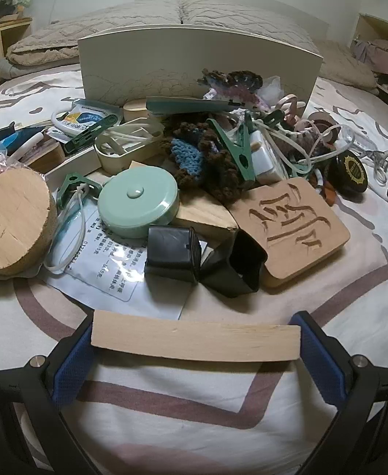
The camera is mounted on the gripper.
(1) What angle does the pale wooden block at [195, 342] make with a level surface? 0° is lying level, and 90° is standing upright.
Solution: 0 degrees
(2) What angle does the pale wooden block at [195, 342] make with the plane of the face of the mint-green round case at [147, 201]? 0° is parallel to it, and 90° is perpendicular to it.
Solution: 5 degrees
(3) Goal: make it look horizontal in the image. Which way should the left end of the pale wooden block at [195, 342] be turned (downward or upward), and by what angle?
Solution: Turn it down by 5 degrees
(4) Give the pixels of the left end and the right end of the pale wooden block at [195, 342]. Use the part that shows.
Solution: [91, 326] and [300, 344]
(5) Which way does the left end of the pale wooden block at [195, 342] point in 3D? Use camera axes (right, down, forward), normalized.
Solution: x=-0.99, y=-0.11, z=-0.02
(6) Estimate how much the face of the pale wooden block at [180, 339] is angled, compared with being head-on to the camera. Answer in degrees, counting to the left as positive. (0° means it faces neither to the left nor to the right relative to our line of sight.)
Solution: 0
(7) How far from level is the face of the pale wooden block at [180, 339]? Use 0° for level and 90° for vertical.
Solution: 10 degrees
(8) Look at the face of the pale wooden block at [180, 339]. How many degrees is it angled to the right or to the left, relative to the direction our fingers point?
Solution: Right by 4 degrees
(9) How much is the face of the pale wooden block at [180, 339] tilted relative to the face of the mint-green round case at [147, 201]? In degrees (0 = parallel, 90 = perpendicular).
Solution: 7 degrees
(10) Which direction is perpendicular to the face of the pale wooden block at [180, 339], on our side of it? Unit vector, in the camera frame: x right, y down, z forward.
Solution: x=0.06, y=-0.41, z=-0.91
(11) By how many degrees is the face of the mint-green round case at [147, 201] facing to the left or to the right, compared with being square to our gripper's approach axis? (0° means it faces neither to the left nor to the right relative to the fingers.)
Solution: Left by 1 degree
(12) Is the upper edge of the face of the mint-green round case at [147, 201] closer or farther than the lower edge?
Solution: Farther
